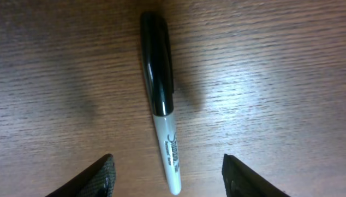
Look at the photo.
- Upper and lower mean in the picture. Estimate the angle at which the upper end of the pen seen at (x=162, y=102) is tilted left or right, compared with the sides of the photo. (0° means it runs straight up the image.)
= 8 deg left.
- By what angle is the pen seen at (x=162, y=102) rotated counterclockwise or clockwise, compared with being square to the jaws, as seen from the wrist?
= 6 deg counterclockwise.
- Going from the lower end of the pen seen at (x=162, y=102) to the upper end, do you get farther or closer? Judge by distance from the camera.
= Closer.
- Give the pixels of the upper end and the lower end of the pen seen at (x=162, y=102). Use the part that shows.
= (x=149, y=11) and (x=175, y=195)
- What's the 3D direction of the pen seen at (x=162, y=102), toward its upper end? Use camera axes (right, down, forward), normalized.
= x=-0.09, y=-0.84, z=-0.53
